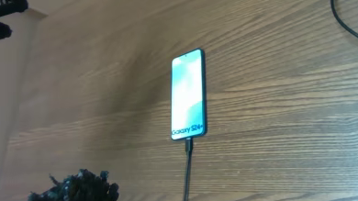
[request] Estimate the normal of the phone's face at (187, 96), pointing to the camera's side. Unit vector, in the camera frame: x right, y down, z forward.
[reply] [-0.69, -0.21, -0.69]
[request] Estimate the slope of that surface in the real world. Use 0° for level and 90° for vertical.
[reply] 1°
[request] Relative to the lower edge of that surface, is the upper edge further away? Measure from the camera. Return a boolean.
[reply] true
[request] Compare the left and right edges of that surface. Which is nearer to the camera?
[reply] right
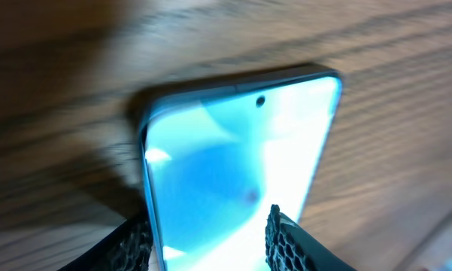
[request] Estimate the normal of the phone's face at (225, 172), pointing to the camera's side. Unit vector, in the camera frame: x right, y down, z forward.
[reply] [0.45, 0.53, -0.72]
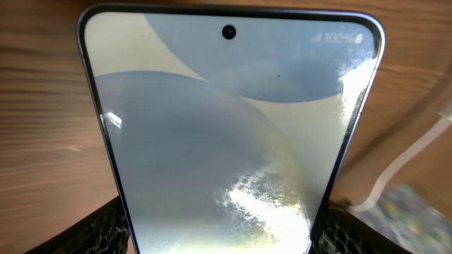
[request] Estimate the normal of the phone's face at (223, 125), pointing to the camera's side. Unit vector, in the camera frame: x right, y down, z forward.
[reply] [-0.03, 0.50, -0.87]
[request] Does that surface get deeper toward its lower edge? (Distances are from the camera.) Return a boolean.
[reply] true
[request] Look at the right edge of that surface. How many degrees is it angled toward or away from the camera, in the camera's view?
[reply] toward by 3°
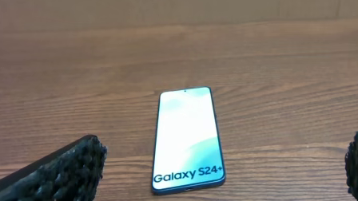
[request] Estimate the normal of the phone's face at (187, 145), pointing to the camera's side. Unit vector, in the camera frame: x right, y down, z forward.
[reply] [-0.15, -0.77, -0.63]
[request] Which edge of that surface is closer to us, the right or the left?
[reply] right
